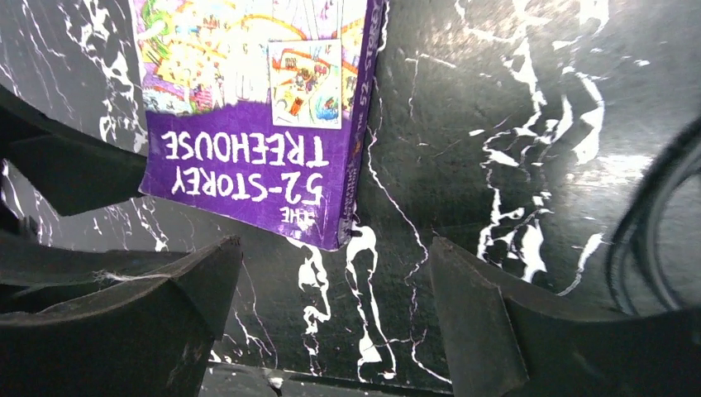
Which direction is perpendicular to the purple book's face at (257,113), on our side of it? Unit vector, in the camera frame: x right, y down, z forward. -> x=-0.37, y=0.26, z=-0.89
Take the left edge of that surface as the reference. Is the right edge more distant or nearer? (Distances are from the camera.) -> Nearer
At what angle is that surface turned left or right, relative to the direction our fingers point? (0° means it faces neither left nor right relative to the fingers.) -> 26 degrees left
